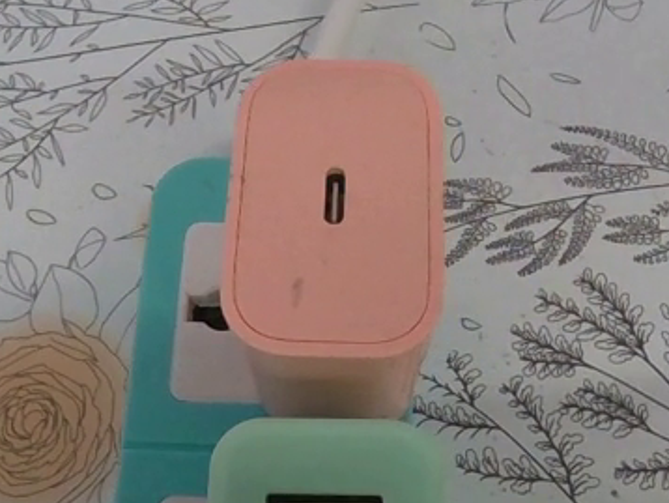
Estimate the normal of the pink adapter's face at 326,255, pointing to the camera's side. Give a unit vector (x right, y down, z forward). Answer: x=0.00, y=-0.39, z=-0.92
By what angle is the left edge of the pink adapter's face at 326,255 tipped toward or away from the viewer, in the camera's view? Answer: 1° away.
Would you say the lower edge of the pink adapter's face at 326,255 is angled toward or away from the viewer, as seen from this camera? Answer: Toward.
